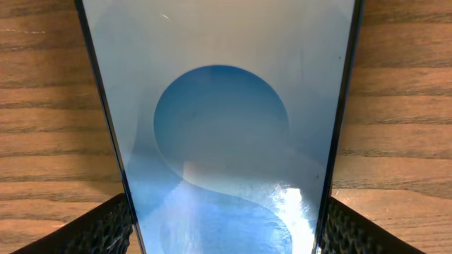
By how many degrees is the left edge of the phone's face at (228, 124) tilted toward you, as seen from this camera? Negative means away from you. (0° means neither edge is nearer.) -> -2
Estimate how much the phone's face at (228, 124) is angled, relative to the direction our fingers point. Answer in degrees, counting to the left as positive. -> 2
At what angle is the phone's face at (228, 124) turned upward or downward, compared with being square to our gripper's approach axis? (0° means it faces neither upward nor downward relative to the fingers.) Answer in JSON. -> {"direction": "up", "degrees": 3}
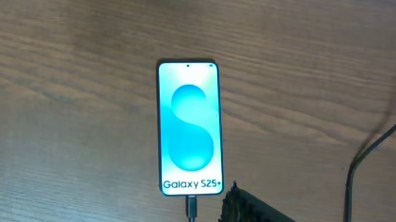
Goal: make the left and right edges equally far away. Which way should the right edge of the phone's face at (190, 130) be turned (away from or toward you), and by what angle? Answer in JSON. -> {"turn": "toward", "degrees": 19}
